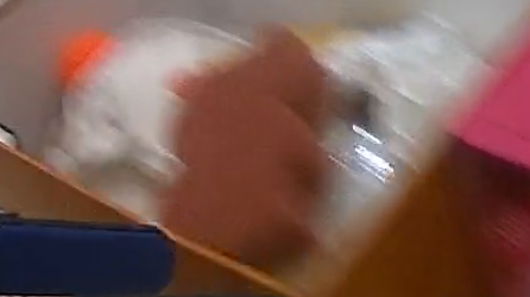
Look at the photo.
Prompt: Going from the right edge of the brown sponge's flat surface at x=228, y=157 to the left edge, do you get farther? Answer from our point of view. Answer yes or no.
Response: Yes.

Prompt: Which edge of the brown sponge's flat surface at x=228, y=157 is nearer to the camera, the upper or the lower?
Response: Lower.

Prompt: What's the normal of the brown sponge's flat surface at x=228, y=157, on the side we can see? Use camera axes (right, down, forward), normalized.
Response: (-0.52, -0.60, -0.60)

